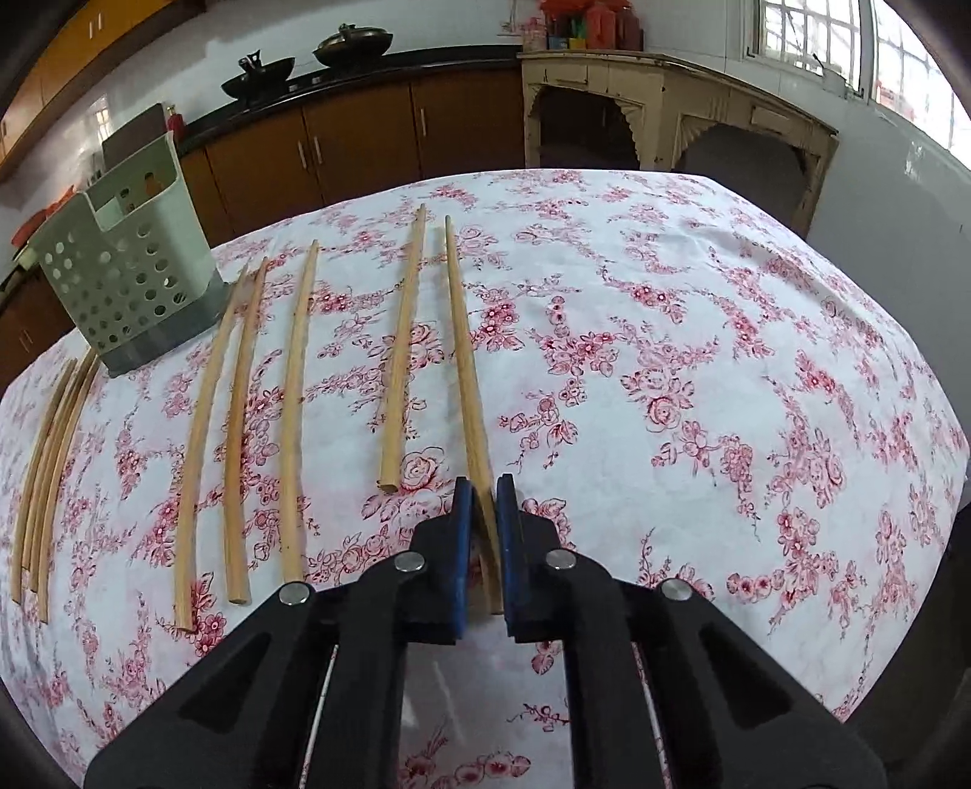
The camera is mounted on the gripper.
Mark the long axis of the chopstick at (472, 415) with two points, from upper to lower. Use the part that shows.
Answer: (447, 216) and (500, 613)
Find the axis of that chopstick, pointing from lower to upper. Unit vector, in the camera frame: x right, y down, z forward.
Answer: (-0.13, -0.75, 0.64)
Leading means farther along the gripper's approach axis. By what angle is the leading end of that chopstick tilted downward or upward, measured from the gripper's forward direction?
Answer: Upward by 35 degrees
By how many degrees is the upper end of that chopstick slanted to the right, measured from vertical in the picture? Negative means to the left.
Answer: -8
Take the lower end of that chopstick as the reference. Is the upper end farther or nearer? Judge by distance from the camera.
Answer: Farther
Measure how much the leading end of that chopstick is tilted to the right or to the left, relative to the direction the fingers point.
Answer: To the left by 9 degrees
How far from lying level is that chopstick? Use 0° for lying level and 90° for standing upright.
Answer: 1 degree
